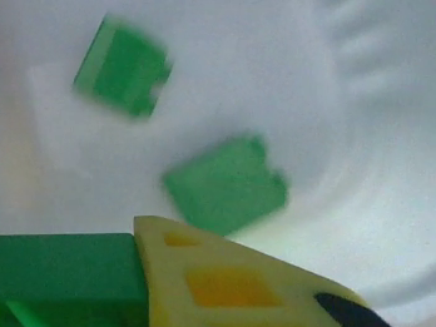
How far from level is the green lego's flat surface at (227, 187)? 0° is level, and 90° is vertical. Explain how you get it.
Normal (right, down, forward): (0.20, 0.03, -0.98)
Up: (0.17, 0.03, -0.98)
Result: 1°

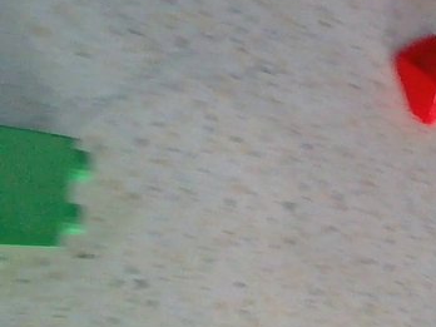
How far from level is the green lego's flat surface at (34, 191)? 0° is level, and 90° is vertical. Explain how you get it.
Normal (right, down, forward): (0.40, 0.03, -0.92)
Up: (0.39, 0.04, -0.92)
Result: 1°

